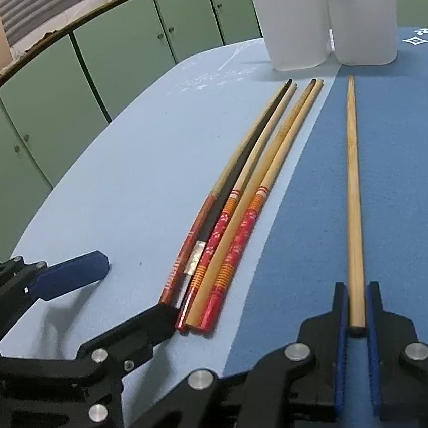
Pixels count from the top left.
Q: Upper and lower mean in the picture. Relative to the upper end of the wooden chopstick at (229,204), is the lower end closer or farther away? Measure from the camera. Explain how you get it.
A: Ends: lower (178,331); upper (296,83)
Axis, upper to lower (right, down, forward): x=-0.38, y=0.75, z=-0.55
Result: Closer.
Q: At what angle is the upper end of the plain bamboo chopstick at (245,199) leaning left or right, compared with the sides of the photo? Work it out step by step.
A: Ends: upper (315,79); lower (190,326)
Result: 27 degrees right.
